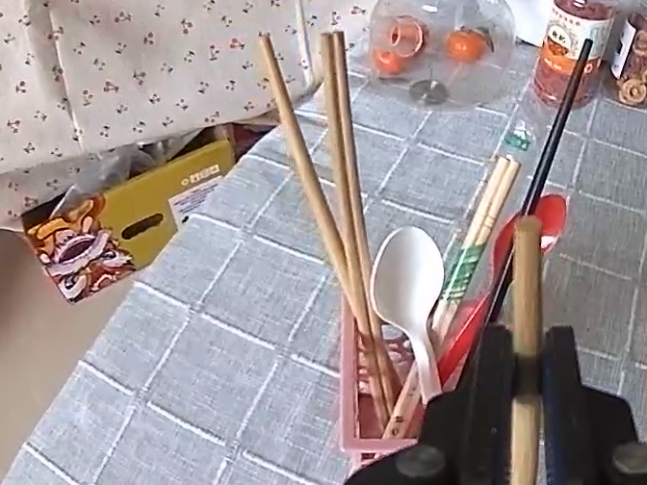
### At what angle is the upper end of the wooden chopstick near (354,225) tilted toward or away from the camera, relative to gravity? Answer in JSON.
{"direction": "away", "degrees": 17}

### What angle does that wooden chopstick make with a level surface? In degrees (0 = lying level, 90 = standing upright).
72°

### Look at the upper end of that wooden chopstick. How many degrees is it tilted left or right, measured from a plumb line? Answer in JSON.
{"direction": "left", "degrees": 6}

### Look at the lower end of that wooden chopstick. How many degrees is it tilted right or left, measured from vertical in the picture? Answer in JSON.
{"direction": "right", "degrees": 8}

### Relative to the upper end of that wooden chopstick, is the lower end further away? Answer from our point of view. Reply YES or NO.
YES

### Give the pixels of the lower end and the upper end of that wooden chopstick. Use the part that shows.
(389,417) and (331,32)

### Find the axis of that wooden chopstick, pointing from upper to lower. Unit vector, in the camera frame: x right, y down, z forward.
[0.15, 0.82, 0.55]

